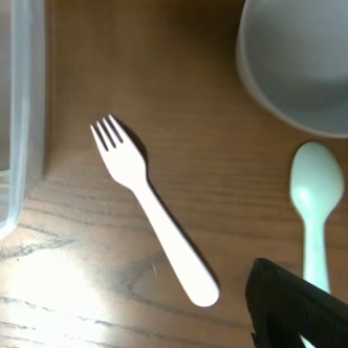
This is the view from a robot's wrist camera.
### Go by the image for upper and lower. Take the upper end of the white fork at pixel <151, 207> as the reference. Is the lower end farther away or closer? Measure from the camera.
farther away

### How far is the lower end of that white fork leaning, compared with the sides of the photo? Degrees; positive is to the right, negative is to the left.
31

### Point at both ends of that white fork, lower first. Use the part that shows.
<210, 305> and <99, 120>

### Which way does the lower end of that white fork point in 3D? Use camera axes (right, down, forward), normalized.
x=0.49, y=0.85, z=0.21

